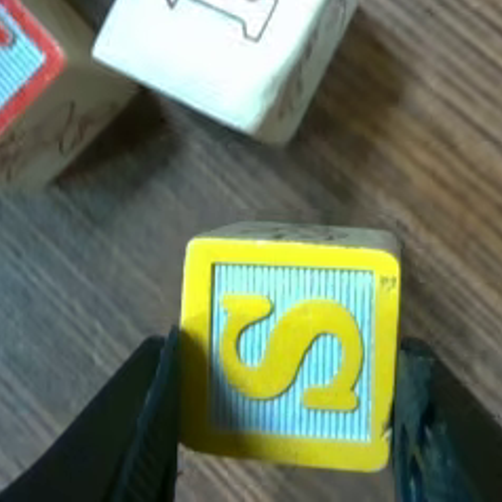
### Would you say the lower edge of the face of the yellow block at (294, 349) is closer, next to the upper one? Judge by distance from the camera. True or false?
false

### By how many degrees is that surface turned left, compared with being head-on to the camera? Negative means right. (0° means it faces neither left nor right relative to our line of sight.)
7

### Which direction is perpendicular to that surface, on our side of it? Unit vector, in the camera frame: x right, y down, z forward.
(-0.18, 0.13, -0.97)

